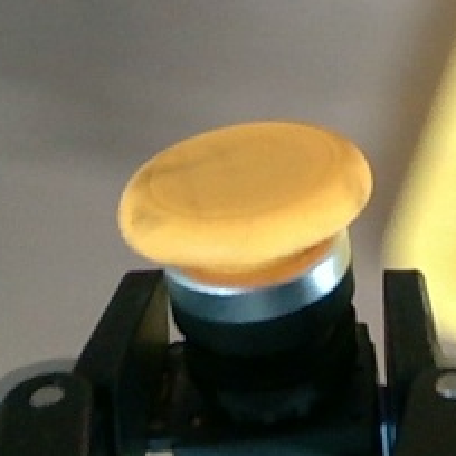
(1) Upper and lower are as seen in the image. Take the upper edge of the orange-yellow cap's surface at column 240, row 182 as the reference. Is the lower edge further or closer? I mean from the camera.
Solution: Closer
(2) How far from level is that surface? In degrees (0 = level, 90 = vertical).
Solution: 89 deg
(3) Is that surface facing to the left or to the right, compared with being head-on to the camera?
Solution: Left
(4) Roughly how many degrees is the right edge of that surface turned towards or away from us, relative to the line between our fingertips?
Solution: Towards by 4 deg
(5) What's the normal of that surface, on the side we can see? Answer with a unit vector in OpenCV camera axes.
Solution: (-0.13, -0.82, -0.56)
